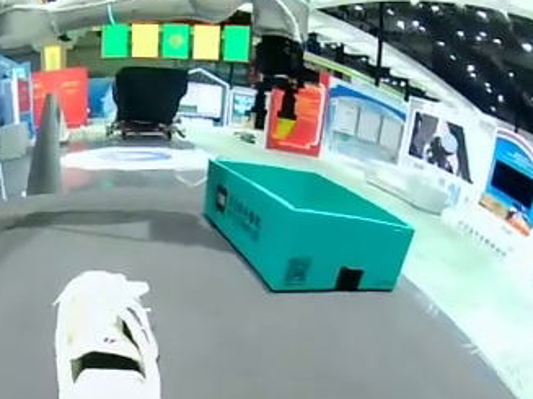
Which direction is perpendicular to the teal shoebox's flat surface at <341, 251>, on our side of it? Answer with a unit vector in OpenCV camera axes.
x=0.45, y=0.30, z=-0.84
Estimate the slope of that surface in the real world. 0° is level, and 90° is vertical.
89 degrees
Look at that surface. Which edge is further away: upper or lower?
the lower edge
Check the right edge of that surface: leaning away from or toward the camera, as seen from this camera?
away from the camera
